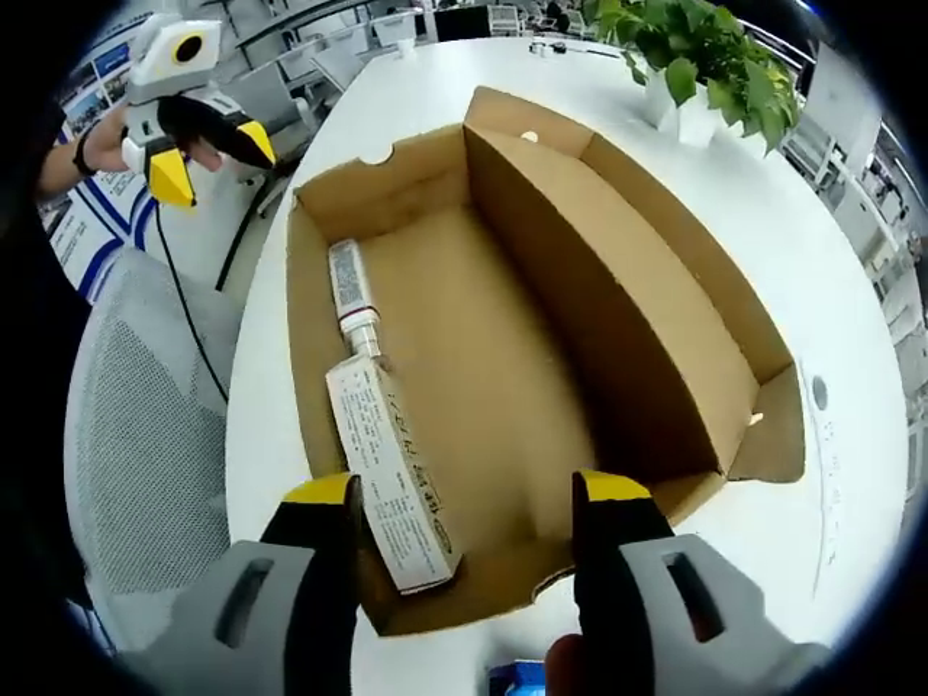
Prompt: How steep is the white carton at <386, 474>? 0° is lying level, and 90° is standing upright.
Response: 2 deg

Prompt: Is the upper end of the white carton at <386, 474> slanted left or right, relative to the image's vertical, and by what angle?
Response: 20 deg left

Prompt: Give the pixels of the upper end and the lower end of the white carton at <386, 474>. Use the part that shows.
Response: <350, 357> and <435, 585>

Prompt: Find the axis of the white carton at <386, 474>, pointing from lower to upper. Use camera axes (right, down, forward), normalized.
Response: [-0.39, -0.83, 0.40]

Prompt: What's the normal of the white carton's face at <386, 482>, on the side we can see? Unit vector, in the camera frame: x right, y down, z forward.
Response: [-0.08, -0.41, -0.91]

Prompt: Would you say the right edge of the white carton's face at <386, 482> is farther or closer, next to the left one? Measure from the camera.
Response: closer

